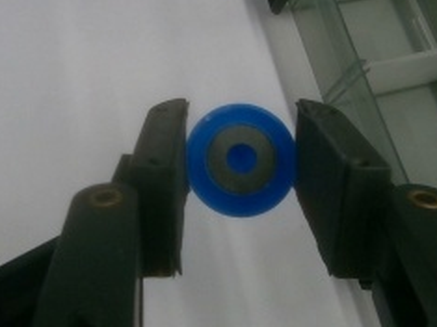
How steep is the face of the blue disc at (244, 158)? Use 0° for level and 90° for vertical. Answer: 19°.
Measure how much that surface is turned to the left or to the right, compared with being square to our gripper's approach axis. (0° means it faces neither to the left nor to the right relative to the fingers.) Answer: 5° left.
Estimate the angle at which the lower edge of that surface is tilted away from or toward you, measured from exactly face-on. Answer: 5° away.
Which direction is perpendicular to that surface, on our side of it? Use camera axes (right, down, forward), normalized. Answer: [-0.04, 0.10, -0.99]
